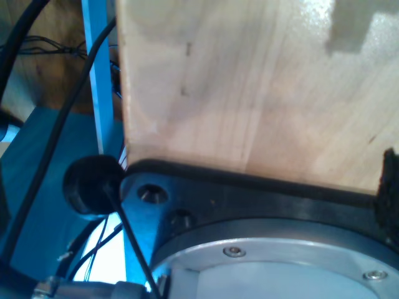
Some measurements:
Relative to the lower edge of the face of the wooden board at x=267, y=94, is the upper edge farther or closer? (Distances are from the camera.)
closer
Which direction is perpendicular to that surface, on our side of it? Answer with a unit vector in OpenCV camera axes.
(-0.11, 0.70, -0.71)
